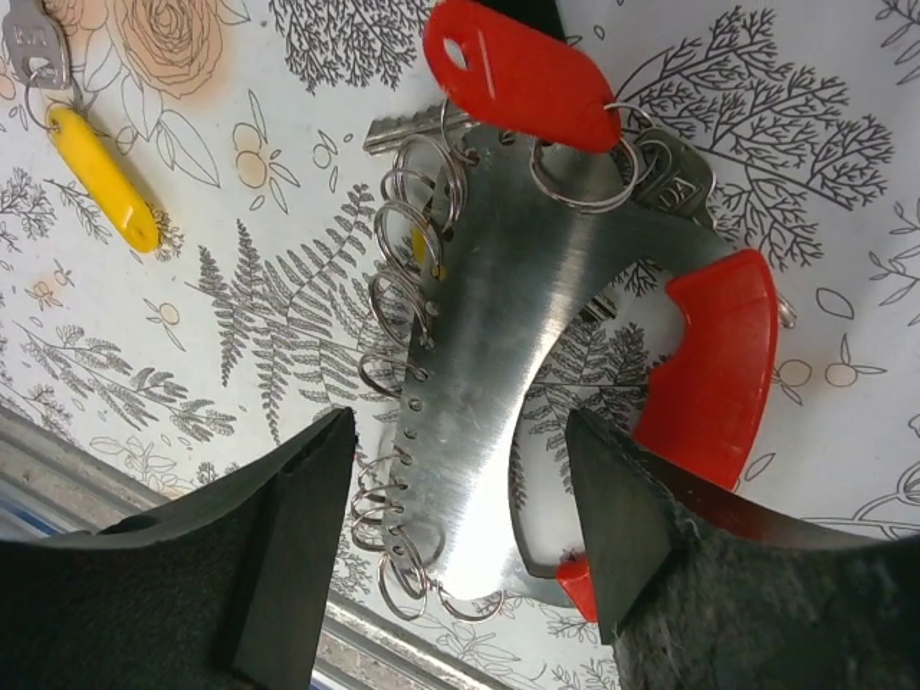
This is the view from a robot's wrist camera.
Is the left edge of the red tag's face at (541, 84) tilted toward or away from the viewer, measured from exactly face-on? Toward the viewer.
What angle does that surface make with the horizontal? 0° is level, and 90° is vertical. 58 degrees.
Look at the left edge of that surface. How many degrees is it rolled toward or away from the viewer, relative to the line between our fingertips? 31 degrees toward the viewer.
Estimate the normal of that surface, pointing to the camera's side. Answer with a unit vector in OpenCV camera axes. x=0.50, y=-0.06, z=-0.86
